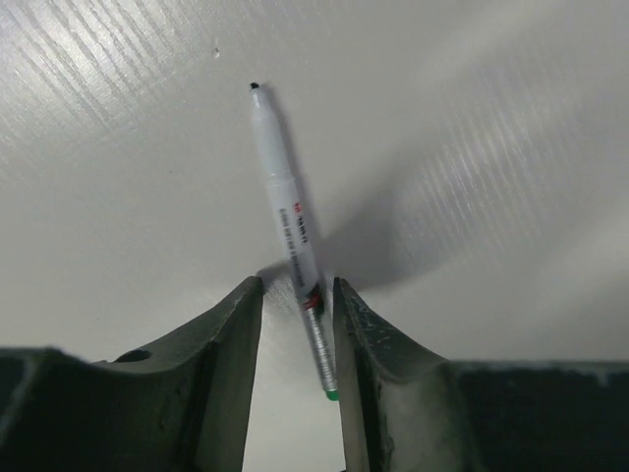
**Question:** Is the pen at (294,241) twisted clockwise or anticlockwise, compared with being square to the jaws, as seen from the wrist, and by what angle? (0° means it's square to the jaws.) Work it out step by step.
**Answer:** Ends: upper (254,82); lower (335,400)
Axis, lower to upper (right, down, forward): (-0.21, -0.90, -0.38)
Fingers: (0.01, -0.76, 0.65)
Result: 13 degrees anticlockwise.

